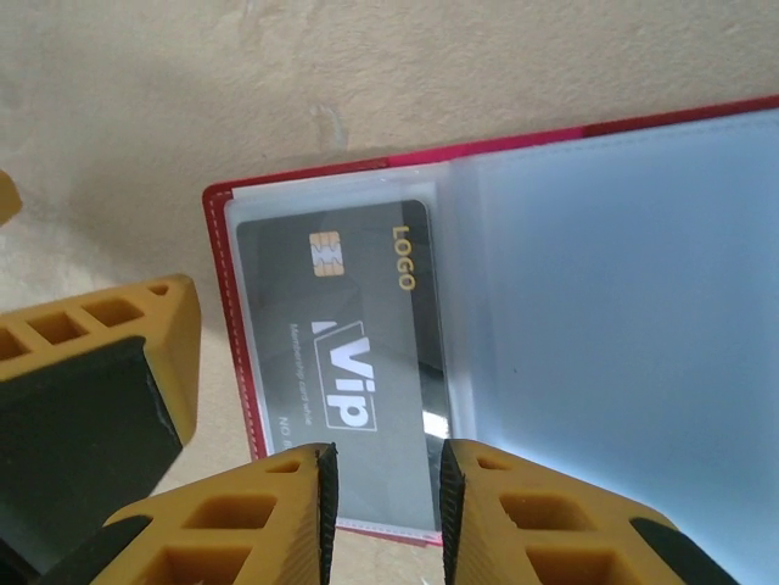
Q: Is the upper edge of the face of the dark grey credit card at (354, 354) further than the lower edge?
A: no
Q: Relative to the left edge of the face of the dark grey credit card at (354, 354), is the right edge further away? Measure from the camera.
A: no
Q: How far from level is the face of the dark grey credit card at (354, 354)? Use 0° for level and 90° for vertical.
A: 4°
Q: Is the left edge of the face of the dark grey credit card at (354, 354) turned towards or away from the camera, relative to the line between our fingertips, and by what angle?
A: away from the camera by 22°
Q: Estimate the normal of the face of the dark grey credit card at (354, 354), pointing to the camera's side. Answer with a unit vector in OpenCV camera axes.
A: [-0.38, 0.23, -0.90]
